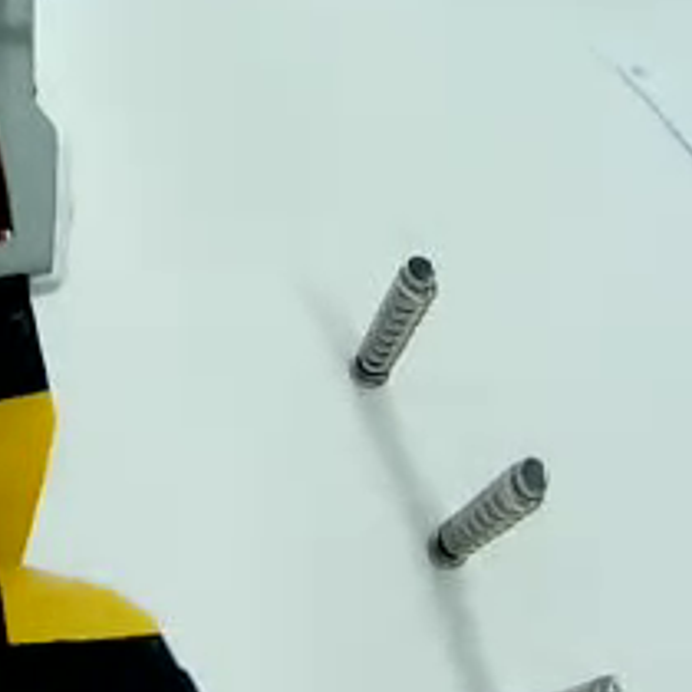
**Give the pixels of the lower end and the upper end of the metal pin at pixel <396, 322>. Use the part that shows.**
<360, 383> and <428, 259>

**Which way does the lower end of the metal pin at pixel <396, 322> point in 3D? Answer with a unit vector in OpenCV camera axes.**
[-0.30, 0.57, 0.77]

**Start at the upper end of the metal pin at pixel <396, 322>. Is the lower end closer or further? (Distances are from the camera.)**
further

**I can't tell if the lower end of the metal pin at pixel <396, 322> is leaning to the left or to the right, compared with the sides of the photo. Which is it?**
to the left

